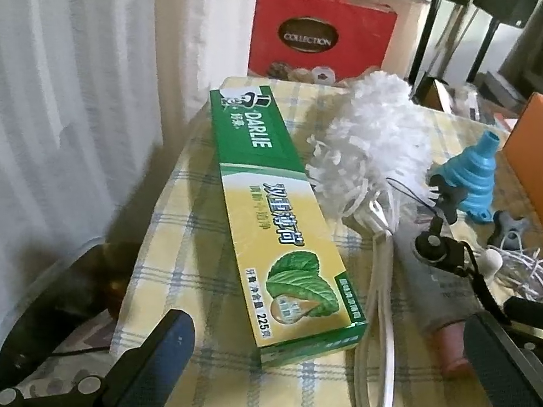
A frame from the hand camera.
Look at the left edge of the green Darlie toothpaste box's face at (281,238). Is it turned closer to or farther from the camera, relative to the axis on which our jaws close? closer
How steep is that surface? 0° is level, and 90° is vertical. 2 degrees
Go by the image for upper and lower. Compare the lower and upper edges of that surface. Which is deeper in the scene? upper
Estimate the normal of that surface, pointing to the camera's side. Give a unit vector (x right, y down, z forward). x=0.06, y=-0.68, z=-0.73
